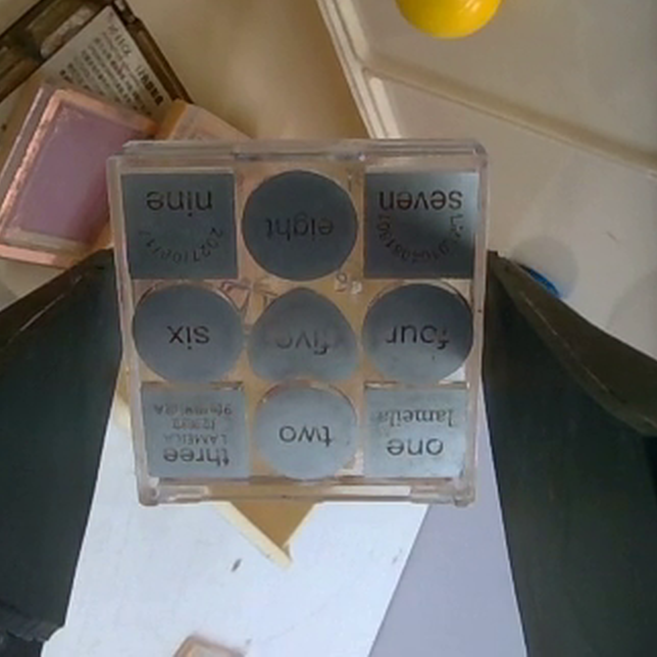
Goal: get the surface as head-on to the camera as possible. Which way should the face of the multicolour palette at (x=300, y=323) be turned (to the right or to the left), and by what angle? Turn it 3 degrees to the right
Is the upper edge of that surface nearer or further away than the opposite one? Nearer
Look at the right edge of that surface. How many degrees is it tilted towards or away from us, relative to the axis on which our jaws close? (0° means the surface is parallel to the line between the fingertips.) 0 degrees
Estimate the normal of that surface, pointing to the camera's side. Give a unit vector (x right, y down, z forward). [-0.02, 0.37, -0.93]
